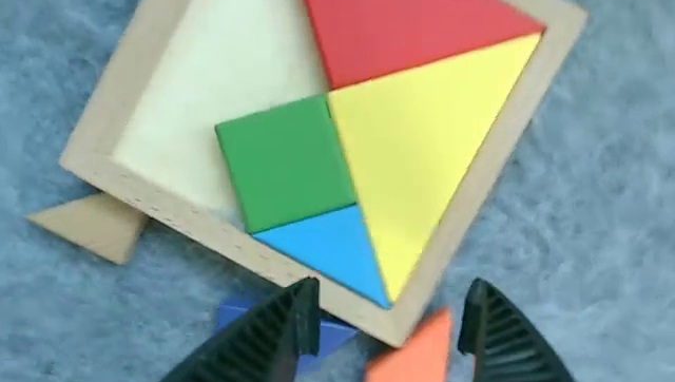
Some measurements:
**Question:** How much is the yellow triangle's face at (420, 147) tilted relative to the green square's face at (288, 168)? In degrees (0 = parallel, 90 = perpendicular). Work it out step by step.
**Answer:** Normal (right, down, forward): [-0.02, 0.03, -1.00]
Other normal: [-0.04, 0.00, -1.00]
Result: 2°

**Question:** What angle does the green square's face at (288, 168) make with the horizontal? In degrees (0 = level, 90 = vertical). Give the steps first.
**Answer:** Normal (right, down, forward): [-0.04, 0.00, -1.00]
Up: [-0.07, 0.04, -1.00]
Result: 3°

